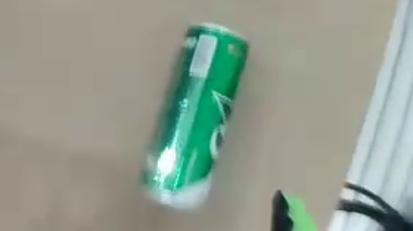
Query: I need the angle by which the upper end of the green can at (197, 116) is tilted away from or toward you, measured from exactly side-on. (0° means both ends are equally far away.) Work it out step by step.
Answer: Ends: upper (224, 27); lower (169, 204)
Axis, lower to upper (right, down, forward): (0.29, -0.95, 0.09)
Result: Away by 5°
